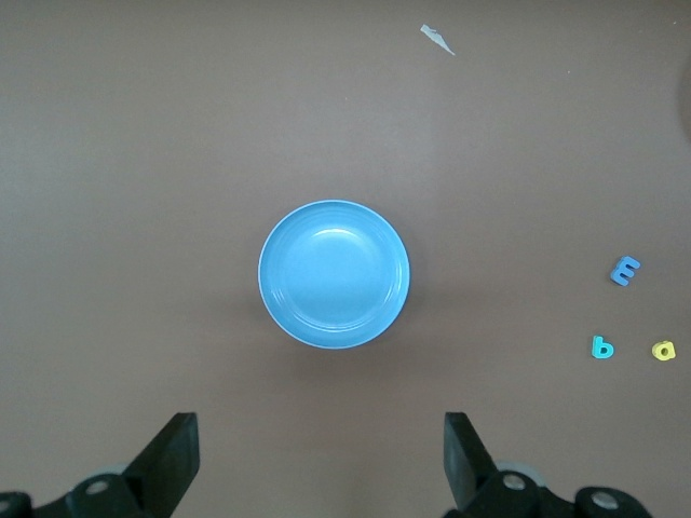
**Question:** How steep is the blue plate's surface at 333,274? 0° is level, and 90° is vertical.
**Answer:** 1 degree.

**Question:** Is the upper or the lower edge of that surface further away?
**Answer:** The lower edge.

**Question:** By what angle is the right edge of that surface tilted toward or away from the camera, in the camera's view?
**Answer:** Toward the camera by 4 degrees.

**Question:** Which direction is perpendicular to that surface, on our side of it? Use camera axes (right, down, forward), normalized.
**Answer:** (-0.03, 0.11, -0.99)

